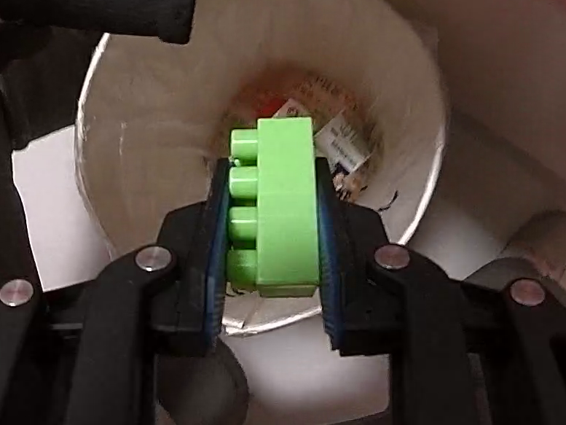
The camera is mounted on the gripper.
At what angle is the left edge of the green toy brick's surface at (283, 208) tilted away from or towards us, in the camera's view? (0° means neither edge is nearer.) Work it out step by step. Normal (right, down, forward): (0.00, -0.32, -0.95)
Result: 0 deg.
